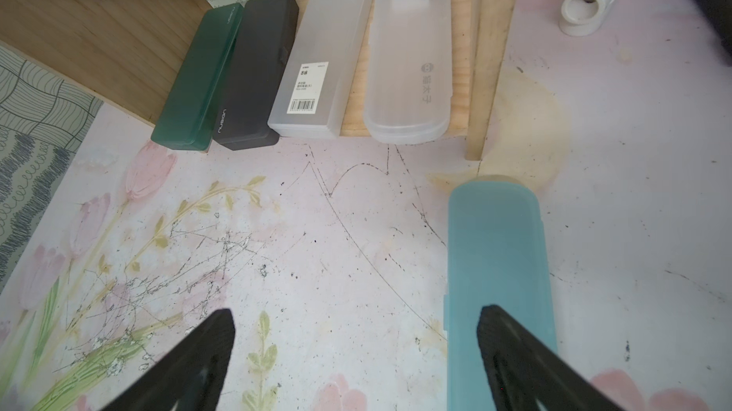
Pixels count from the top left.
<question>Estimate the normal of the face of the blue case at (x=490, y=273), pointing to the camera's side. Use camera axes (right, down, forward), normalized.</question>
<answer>x=-0.29, y=-0.27, z=-0.92</answer>
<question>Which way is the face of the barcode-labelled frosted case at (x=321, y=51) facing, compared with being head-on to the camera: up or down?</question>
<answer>Up.</answer>
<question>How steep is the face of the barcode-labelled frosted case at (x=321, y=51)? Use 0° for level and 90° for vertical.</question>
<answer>1 deg.</answer>
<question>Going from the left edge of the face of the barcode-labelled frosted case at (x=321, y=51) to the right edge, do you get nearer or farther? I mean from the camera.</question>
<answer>Nearer.</answer>
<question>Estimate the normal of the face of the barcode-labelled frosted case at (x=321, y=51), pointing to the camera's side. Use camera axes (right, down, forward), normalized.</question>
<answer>x=-0.27, y=-0.26, z=-0.93</answer>
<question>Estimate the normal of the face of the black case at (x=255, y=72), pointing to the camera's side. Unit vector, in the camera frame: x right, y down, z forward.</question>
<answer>x=-0.27, y=-0.25, z=-0.93</answer>
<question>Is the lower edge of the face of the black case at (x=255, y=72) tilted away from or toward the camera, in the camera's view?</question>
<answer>Toward the camera.</answer>
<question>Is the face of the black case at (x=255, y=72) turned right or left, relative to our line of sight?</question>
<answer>Left.</answer>
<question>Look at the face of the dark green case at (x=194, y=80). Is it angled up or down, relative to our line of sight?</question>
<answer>Up.</answer>
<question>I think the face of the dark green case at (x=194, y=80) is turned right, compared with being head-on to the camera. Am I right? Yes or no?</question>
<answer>No.</answer>
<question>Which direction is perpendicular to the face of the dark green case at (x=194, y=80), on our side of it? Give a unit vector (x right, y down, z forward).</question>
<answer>x=-0.29, y=-0.24, z=-0.93</answer>
